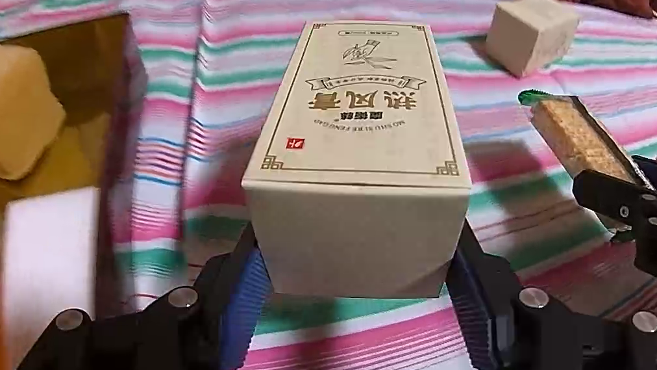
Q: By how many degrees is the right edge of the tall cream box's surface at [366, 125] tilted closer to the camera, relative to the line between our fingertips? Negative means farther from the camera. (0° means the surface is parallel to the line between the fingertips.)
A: 1
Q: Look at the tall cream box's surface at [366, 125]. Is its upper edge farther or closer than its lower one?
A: farther
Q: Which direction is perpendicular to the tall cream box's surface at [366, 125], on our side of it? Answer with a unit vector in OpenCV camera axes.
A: (-0.04, -0.70, -0.71)
